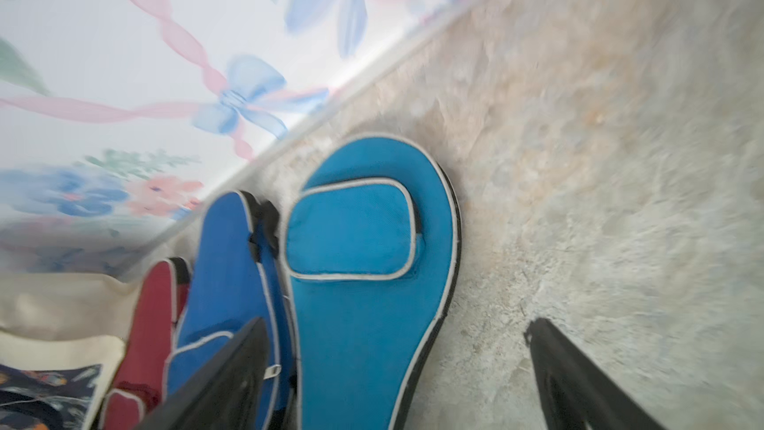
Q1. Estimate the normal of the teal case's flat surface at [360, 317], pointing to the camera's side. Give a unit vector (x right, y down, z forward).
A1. x=-0.58, y=-0.06, z=-0.81

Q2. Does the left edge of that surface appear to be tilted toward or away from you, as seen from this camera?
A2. away

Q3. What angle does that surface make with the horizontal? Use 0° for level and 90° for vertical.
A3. 3 degrees

